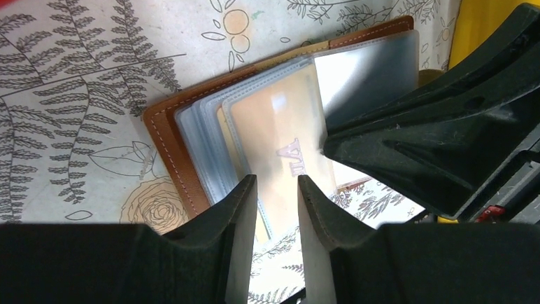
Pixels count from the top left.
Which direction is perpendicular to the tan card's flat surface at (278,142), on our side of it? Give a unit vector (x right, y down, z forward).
(0.50, 0.32, -0.80)
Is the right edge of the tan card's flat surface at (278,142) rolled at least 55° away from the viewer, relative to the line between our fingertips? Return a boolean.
False
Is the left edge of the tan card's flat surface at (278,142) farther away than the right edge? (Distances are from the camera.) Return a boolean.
False
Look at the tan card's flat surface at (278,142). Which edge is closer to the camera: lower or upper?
Upper.
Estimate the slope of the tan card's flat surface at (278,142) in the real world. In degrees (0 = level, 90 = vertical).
2°.
